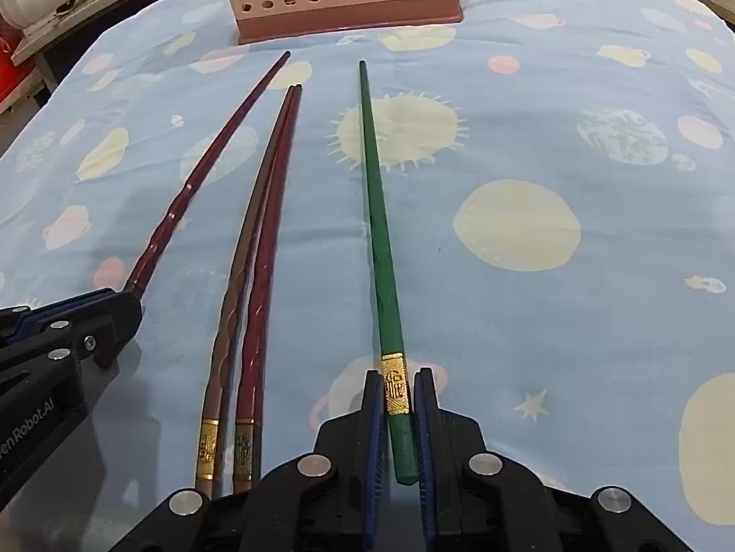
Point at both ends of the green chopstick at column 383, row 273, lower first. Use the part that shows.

column 408, row 486 and column 361, row 60

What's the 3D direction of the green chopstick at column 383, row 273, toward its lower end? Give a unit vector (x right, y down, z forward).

x=0.06, y=0.80, z=-0.60

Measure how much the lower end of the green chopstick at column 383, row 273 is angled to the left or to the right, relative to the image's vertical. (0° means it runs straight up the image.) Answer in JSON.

{"direction": "right", "degrees": 6}

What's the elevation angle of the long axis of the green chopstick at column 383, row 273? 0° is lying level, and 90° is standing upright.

2 deg

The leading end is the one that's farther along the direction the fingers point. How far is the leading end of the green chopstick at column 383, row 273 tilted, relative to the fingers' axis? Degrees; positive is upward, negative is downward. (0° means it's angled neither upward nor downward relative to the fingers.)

39

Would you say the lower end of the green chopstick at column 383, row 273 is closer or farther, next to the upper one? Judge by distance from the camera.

closer

